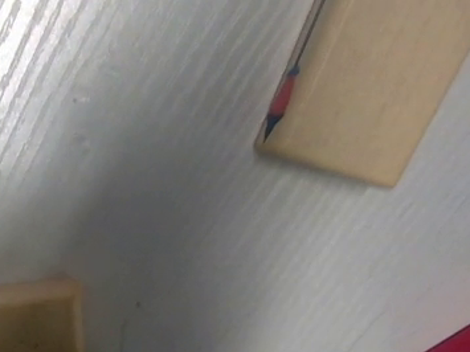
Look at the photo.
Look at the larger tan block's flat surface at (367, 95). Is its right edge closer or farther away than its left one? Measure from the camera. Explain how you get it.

Normal (right, down, forward): (0.28, 0.13, -0.95)
Result: Farther away

